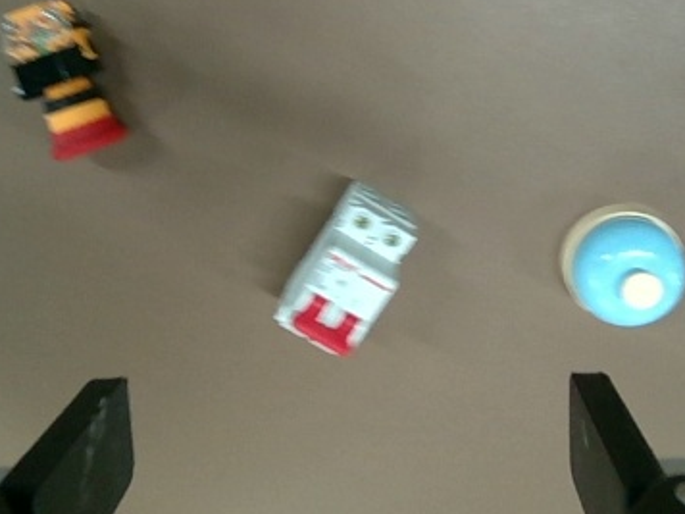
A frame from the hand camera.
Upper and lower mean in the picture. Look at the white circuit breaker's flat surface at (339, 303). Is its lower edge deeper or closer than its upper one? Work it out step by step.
Normal (right, down, forward): (-0.01, 0.31, -0.95)
Result: Deeper.

